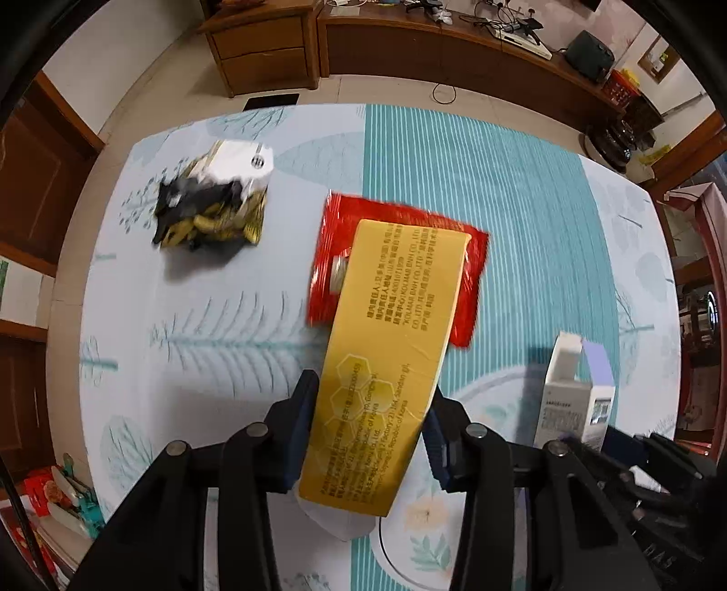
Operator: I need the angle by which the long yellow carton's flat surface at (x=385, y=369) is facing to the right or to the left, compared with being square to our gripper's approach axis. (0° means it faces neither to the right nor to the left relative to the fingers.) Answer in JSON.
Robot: {"direction": "left", "degrees": 12}
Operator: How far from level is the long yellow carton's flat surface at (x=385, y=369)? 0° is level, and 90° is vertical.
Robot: 14°
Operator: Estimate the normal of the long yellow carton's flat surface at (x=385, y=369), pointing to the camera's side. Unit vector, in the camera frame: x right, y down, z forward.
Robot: [-0.18, -0.12, -0.98]
